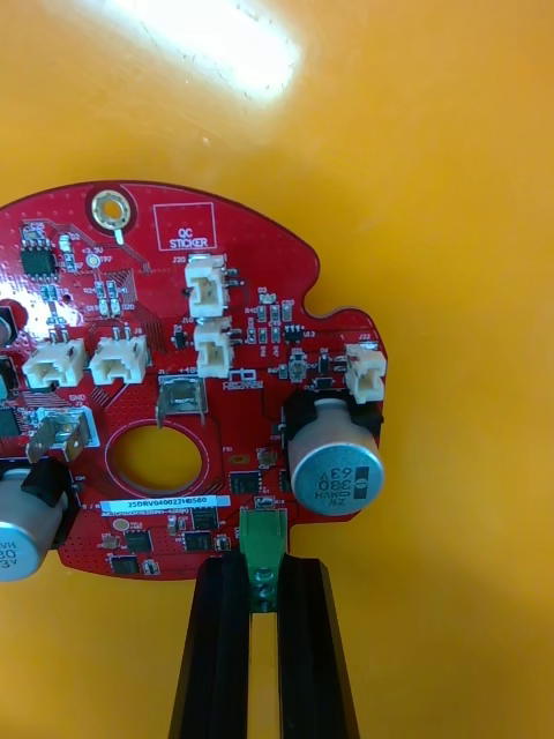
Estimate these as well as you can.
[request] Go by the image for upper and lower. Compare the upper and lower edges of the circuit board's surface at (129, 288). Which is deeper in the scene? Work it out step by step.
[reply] Normal (right, down, forward): [0.07, 0.43, -0.90]
Result: the lower edge
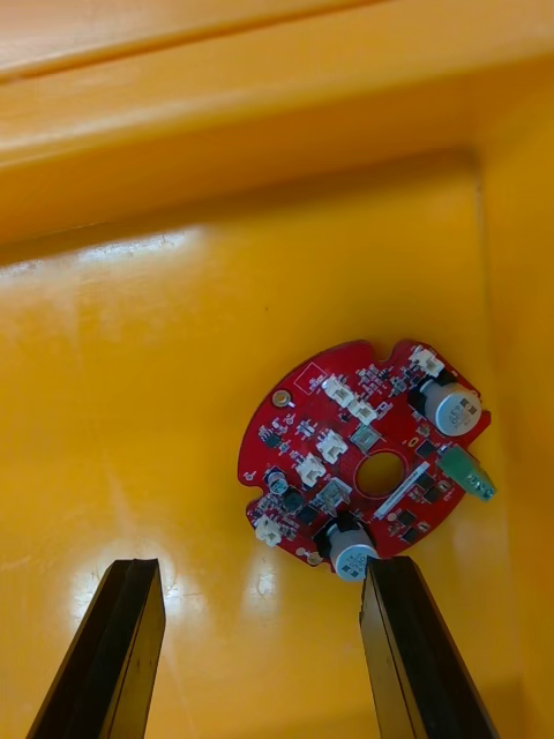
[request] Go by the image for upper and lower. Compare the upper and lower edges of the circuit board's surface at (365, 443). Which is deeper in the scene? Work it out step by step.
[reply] Normal (right, down, forward): [0.18, 0.33, -0.93]
Result: the lower edge
